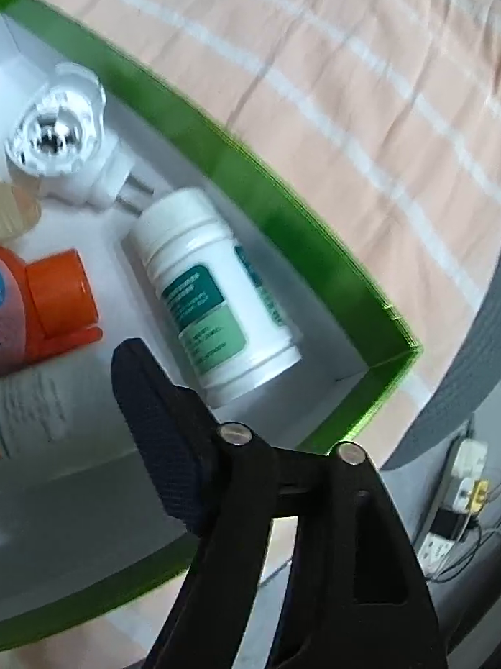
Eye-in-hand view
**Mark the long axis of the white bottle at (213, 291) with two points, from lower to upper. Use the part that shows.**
(257, 387) and (163, 197)

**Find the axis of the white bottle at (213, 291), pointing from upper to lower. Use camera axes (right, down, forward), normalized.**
x=0.46, y=0.88, z=-0.13

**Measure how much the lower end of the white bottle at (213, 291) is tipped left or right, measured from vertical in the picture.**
Right by 26 deg.

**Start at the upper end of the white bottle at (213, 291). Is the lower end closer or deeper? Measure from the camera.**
Closer.

